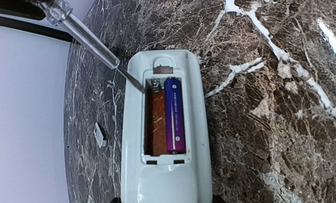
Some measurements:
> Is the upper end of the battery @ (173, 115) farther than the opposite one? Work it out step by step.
Ends: upper (172, 77); lower (175, 153)
Axis, lower to upper (right, down, forward): [-0.03, -0.91, 0.41]
Result: yes
